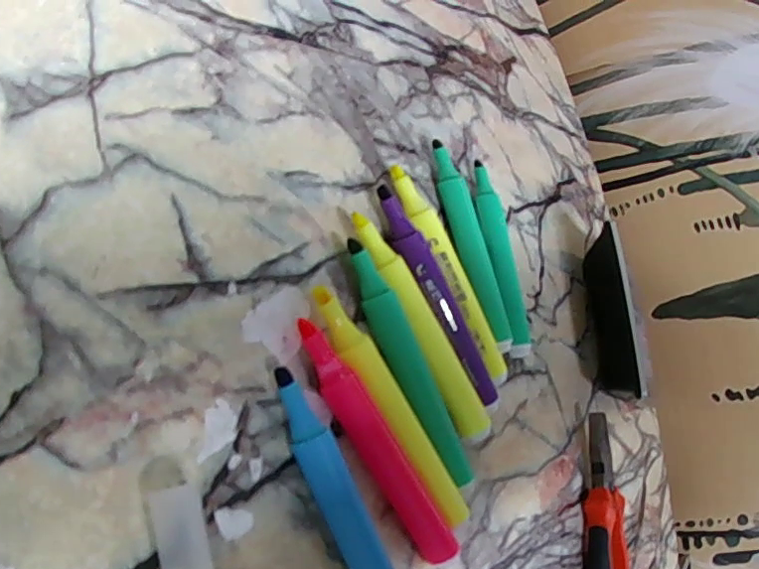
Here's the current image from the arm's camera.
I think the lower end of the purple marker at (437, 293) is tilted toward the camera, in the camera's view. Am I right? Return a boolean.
false
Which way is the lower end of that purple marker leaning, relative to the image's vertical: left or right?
right
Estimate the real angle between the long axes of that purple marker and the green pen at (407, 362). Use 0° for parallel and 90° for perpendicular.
5 deg
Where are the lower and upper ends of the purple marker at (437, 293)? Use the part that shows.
(494, 404) and (378, 185)
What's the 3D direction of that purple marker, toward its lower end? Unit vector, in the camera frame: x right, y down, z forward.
[0.47, 0.87, 0.16]
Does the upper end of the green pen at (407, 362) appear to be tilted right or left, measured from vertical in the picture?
left
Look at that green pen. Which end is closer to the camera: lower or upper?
the upper end
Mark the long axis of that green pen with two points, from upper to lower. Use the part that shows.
(348, 240) and (466, 486)
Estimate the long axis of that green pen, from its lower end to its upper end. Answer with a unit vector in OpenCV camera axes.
[-0.43, -0.90, -0.09]
